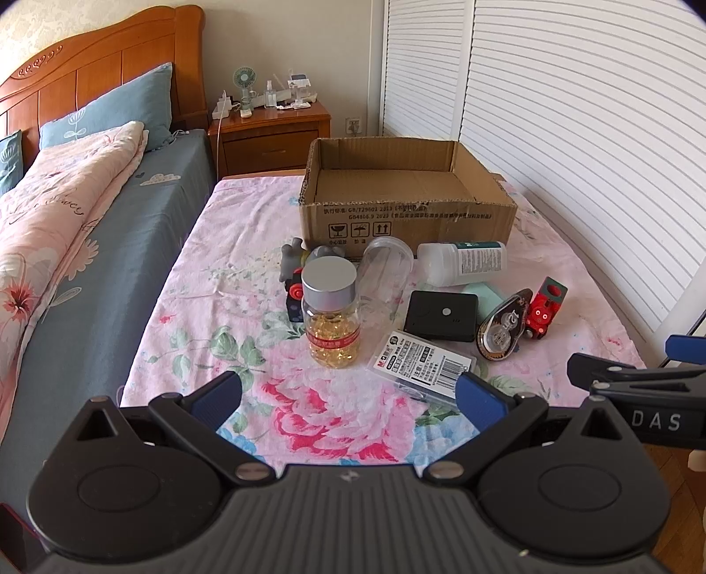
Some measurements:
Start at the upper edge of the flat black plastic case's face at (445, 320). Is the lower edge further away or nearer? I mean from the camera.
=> Nearer.
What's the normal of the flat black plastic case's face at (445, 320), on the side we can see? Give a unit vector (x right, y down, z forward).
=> x=-0.23, y=-0.63, z=-0.74
